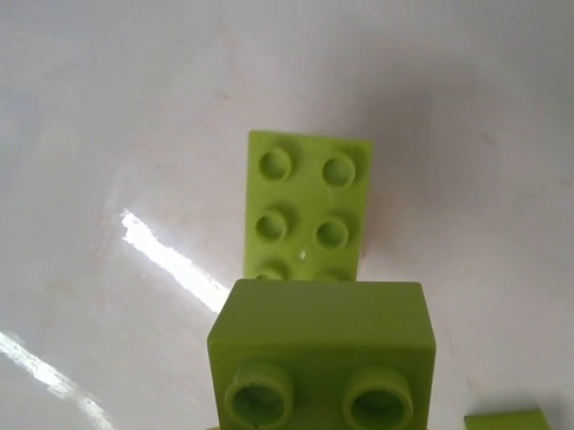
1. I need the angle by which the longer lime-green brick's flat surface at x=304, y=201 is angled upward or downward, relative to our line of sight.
Down by 7 degrees.
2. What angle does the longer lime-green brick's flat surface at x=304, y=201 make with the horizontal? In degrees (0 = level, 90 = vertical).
4 degrees.
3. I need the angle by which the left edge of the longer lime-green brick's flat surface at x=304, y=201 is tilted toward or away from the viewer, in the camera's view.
Away by 6 degrees.
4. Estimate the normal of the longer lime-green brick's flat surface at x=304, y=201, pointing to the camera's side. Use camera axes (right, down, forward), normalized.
(-0.14, 0.15, -0.98)
